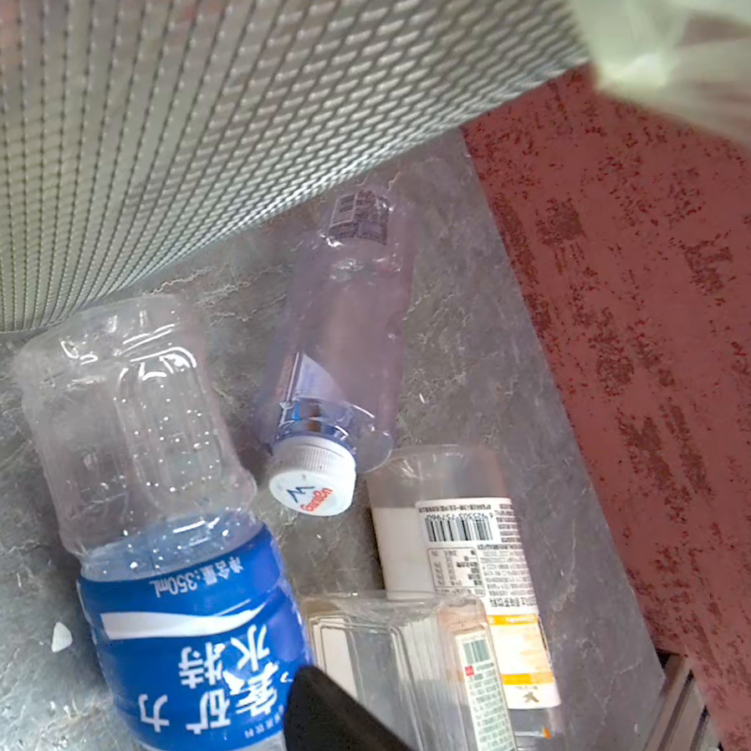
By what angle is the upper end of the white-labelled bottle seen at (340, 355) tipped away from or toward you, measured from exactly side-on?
Away by 42°
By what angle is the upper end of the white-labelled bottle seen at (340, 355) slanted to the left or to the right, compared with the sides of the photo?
Right by 13°
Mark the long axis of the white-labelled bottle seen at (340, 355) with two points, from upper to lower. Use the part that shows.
(380, 185) and (302, 512)
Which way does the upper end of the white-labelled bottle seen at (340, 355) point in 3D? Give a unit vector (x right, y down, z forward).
[0.14, -0.78, 0.61]
